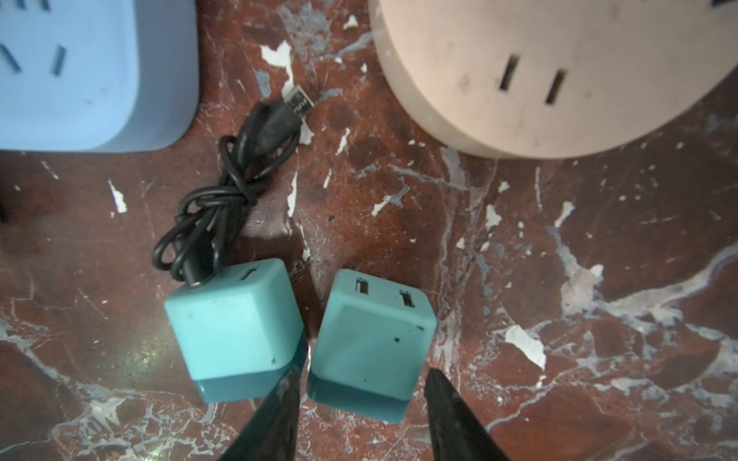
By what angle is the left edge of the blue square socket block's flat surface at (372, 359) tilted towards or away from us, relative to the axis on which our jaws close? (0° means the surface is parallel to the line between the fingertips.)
3° away.
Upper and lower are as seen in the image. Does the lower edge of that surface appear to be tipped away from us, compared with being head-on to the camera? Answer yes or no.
Yes.
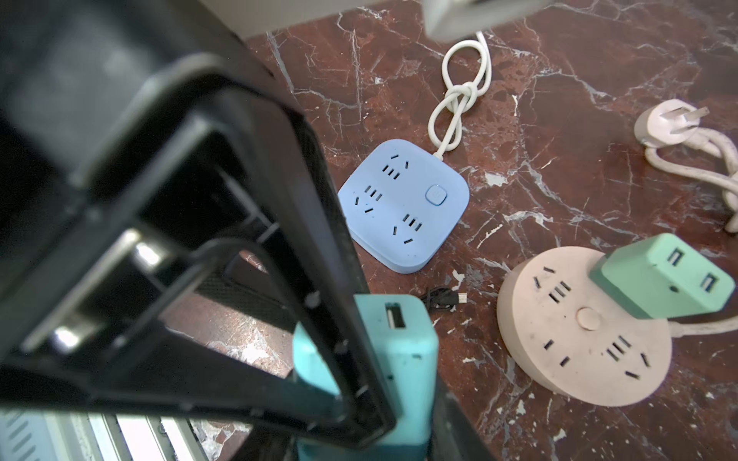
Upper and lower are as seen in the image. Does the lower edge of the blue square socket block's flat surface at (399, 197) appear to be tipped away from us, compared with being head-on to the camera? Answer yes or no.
No.
